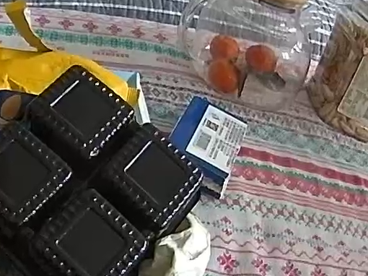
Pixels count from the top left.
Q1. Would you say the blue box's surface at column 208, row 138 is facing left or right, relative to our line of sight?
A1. right

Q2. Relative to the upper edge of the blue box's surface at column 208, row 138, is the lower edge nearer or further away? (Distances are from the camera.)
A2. nearer

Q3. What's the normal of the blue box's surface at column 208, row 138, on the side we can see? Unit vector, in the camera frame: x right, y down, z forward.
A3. x=0.31, y=-0.75, z=-0.58

